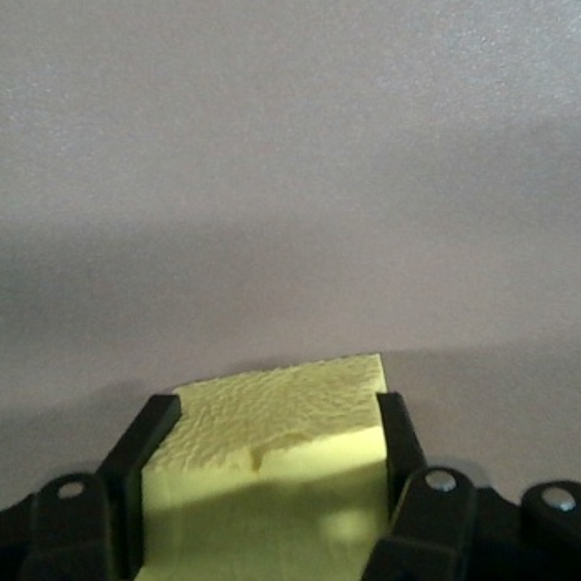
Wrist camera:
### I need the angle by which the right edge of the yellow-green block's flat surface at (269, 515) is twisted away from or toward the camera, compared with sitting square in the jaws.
away by 2°

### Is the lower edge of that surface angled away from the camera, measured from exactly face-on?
yes

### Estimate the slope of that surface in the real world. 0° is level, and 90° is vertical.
4°

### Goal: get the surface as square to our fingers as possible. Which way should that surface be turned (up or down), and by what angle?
turn it down by 5°

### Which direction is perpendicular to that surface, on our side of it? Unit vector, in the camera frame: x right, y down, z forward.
(0.01, 0.19, -0.98)

